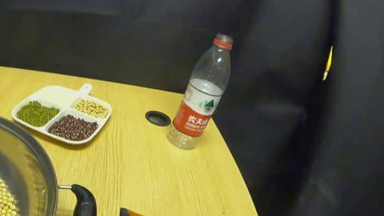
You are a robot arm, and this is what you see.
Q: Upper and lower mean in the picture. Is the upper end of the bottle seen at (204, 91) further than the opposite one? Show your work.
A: Ends: upper (225, 35); lower (177, 146)
Axis, lower to upper (right, down, forward): x=0.38, y=-0.88, z=-0.27
Result: no
